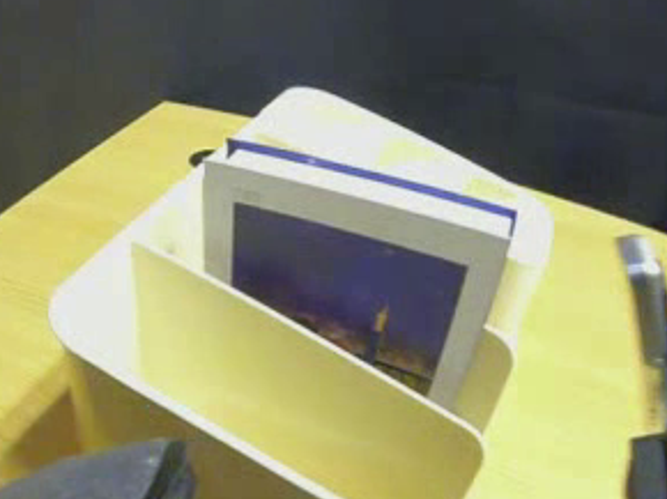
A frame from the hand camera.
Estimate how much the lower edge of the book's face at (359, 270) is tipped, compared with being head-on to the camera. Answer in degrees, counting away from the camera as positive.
31
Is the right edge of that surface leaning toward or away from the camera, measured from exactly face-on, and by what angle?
16° toward the camera.
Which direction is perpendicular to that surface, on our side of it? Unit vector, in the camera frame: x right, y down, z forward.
x=-0.27, y=0.48, z=-0.84
